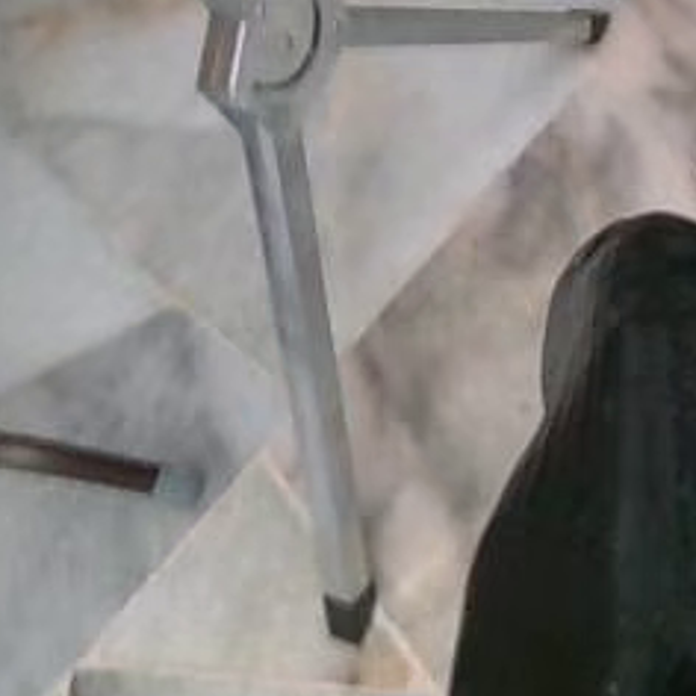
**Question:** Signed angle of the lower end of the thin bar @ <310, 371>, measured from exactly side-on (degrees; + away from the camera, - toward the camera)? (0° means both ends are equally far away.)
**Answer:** 43

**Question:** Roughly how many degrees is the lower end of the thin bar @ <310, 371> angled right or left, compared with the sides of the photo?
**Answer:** right by 10 degrees

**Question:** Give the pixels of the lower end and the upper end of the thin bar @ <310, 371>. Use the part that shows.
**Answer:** <357, 640> and <266, 112>

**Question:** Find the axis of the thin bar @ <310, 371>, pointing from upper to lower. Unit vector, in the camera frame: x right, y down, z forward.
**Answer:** x=0.12, y=0.75, z=0.65

